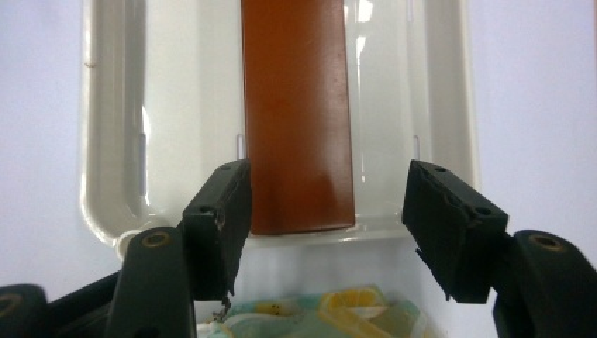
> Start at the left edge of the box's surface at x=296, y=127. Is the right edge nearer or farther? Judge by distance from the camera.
farther
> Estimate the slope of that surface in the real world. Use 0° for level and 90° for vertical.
2 deg
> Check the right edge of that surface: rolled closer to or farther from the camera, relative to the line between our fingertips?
farther
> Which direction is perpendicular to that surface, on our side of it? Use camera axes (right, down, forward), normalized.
[0.18, -0.05, -0.98]
